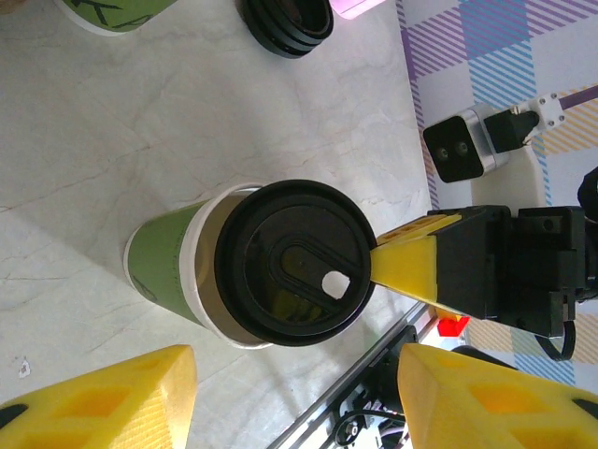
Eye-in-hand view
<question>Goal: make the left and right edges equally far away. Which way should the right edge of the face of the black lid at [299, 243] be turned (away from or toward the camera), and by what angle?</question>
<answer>Turn it toward the camera by 19°</answer>
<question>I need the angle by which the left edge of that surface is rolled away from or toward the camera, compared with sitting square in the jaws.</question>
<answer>Toward by 18°</answer>
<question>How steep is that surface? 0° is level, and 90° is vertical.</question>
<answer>28°</answer>
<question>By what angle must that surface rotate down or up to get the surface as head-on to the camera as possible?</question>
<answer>Turn it down by 1°</answer>
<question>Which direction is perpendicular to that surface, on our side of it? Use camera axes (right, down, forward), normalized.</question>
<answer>x=0.33, y=-0.06, z=-0.94</answer>
